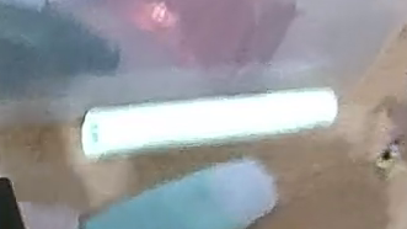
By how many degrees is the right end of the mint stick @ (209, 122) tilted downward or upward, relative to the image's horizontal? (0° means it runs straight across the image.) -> upward by 6°
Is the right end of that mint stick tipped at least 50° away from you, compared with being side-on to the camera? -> no
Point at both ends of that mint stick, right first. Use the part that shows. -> (338, 106) and (79, 135)
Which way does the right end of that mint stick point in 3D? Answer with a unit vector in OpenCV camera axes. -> [0.83, -0.08, 0.56]
